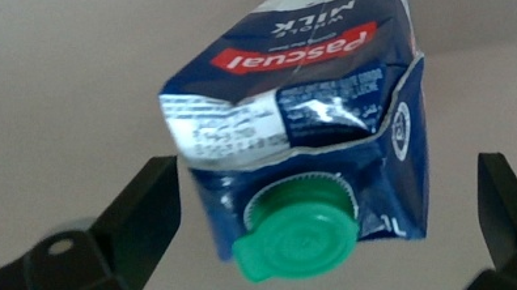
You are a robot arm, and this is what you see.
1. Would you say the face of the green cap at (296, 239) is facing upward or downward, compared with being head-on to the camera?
Downward.
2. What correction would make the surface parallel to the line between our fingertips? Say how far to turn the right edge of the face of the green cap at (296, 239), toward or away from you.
Turn it toward me by 7 degrees.
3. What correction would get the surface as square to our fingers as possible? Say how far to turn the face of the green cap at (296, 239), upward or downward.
Turn it upward by 8 degrees.
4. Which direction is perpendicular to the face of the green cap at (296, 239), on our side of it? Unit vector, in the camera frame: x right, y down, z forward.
x=-0.05, y=0.54, z=-0.84
